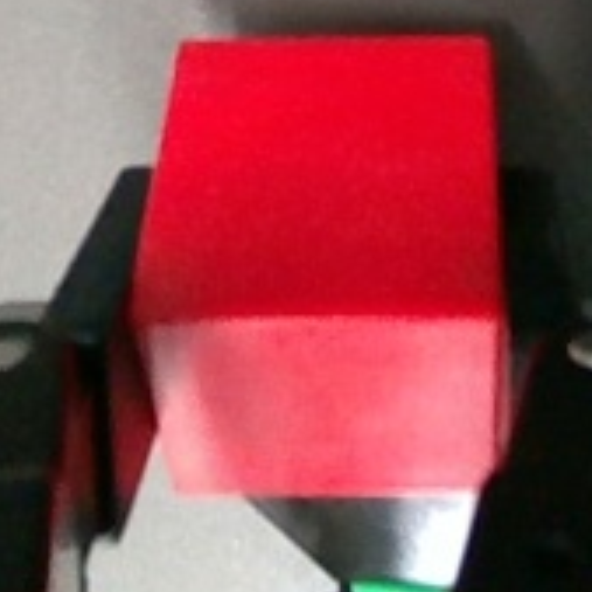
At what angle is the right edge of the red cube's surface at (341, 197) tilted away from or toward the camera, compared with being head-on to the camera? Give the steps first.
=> Normal (right, down, forward): x=-0.06, y=-0.45, z=-0.89
Result: 2° toward
